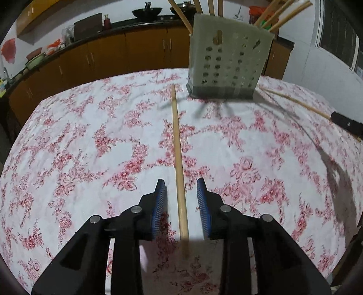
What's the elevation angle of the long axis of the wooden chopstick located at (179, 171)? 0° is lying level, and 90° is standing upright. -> 0°
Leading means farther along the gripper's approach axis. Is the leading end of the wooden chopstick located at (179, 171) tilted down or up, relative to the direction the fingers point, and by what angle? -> 36° up
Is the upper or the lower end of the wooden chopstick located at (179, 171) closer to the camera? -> lower
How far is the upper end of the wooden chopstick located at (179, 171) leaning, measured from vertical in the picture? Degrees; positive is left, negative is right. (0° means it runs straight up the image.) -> 4
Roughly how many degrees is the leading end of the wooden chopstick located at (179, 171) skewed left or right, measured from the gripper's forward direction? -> 5° left
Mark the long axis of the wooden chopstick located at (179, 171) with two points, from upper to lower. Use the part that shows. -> (173, 83) and (186, 258)
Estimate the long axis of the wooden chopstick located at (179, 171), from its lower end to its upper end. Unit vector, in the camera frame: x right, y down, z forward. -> x=-0.08, y=-0.78, z=0.62
